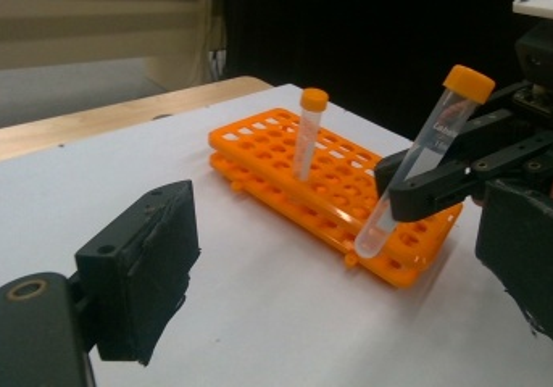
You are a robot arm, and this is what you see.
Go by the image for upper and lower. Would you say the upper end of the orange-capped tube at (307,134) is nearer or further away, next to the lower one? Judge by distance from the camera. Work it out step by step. Ends: upper (316,88); lower (298,179)
Axis, lower to upper (right, down, forward): x=0.11, y=-0.75, z=-0.65
Result: nearer
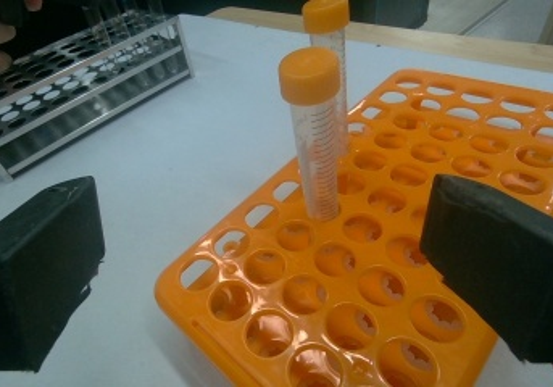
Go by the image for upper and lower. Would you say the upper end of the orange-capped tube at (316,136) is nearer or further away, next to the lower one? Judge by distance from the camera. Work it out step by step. Ends: upper (310,47); lower (321,220)
Axis, lower to upper (right, down, forward): x=-0.13, y=-0.62, z=-0.77
Result: nearer
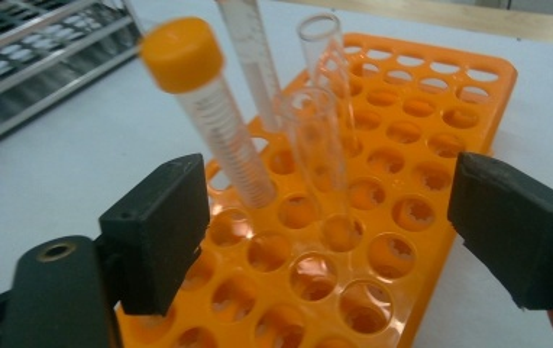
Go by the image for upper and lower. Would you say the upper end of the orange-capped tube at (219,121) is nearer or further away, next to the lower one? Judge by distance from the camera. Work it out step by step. Ends: upper (166,23); lower (264,205)
Axis, lower to upper (right, down, forward): x=-0.21, y=-0.53, z=-0.82
Result: nearer
